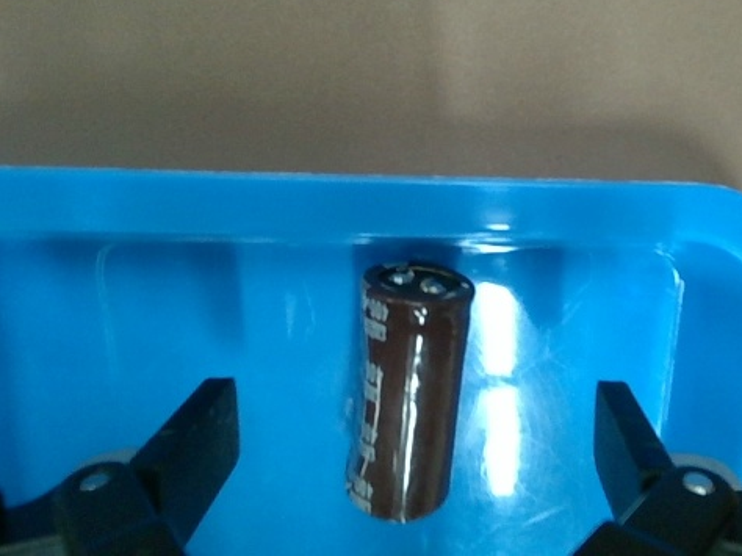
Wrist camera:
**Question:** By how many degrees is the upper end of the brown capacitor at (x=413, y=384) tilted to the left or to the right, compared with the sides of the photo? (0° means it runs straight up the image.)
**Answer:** To the right by 5°.

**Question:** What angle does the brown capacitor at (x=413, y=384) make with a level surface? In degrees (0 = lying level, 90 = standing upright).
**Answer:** 1°.

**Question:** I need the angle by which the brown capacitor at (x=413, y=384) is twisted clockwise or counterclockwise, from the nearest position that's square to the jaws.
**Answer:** Clockwise by 7°.

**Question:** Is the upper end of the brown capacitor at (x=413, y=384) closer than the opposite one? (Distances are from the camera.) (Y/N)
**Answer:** Y

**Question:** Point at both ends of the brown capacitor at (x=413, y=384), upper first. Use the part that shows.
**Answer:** (x=425, y=262) and (x=400, y=522)

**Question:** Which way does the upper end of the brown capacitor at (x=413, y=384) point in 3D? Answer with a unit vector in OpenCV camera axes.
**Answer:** (0.07, -0.95, -0.31)

